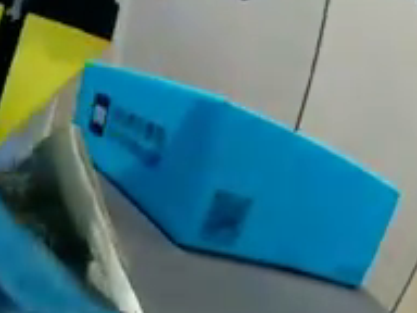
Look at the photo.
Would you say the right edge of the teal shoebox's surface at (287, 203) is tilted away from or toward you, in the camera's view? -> away from me
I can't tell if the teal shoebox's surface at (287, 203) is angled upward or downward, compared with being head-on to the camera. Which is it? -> downward
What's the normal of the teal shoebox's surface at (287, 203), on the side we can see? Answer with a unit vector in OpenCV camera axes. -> x=0.51, y=0.29, z=-0.81
